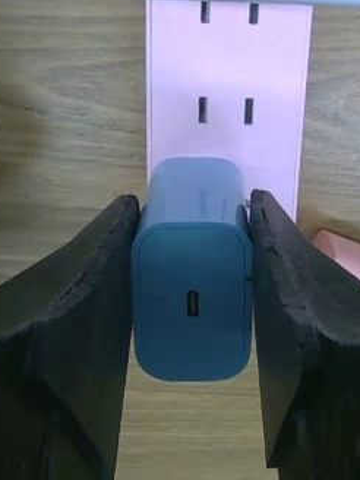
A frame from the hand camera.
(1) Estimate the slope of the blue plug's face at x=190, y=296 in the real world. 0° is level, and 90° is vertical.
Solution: 3°
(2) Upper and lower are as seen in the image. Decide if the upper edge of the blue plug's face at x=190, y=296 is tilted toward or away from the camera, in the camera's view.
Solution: Toward
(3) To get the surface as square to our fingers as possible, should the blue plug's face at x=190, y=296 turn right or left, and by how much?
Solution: Turn it 1° left
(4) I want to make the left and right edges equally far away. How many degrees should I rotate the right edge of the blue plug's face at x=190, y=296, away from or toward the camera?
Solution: Turn it 2° away from the camera
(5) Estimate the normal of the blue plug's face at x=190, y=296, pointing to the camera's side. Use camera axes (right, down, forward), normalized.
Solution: [-0.05, 0.44, -0.90]
